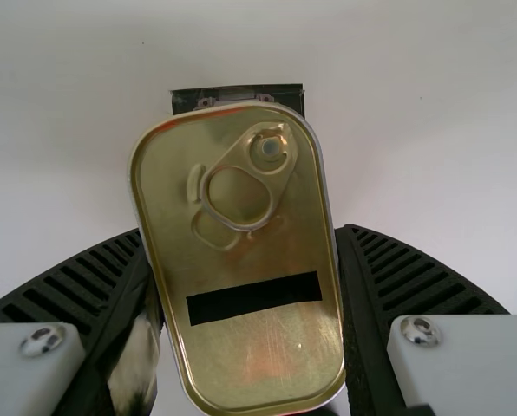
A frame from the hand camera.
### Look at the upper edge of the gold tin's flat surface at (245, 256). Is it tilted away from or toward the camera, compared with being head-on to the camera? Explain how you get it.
Normal (right, down, forward): [0.02, 0.15, -0.99]
Result: Toward.

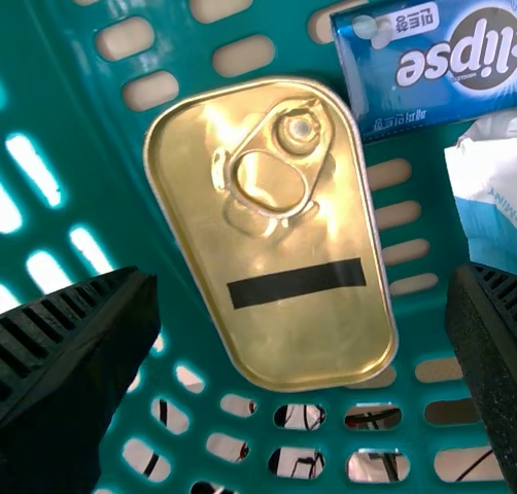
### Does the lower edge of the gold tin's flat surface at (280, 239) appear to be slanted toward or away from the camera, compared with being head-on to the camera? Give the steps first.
Normal (right, down, forward): [-0.19, 0.47, -0.86]
Result: Away.

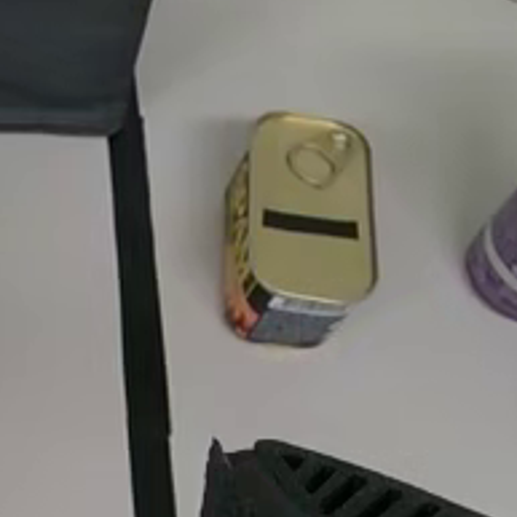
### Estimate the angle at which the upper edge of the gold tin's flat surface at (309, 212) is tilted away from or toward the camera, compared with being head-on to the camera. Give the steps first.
Normal (right, down, forward): [0.25, -0.52, -0.82]
Result: 35° away.

